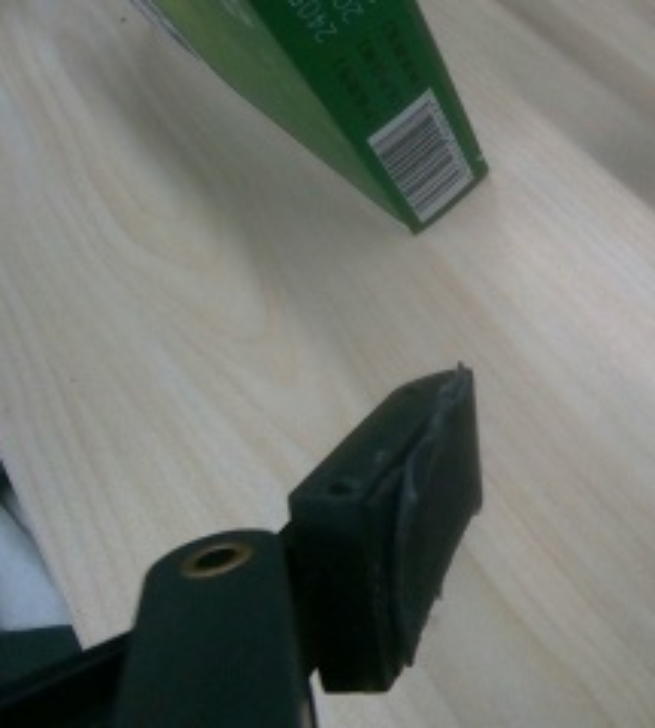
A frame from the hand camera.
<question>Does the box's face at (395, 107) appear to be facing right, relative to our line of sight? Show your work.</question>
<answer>Normal (right, down, forward): [0.49, 0.61, -0.62]
Result: Yes.</answer>
